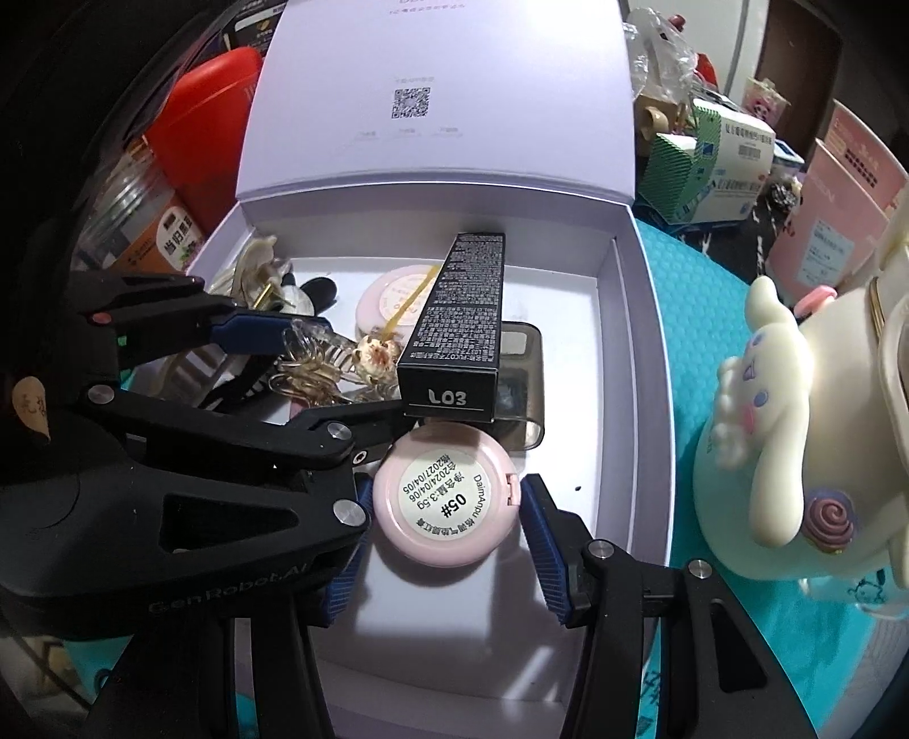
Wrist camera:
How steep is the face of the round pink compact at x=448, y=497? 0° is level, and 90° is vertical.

3 degrees

